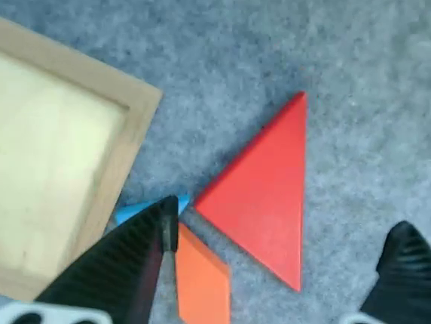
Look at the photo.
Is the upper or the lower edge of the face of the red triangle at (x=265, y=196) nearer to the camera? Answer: Upper.
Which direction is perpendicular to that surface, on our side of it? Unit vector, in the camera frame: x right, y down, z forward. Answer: (0.05, 0.34, -0.94)
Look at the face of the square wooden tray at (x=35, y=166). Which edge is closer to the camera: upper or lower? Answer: Upper.
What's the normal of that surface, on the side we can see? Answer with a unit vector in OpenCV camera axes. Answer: (0.02, 0.34, -0.94)
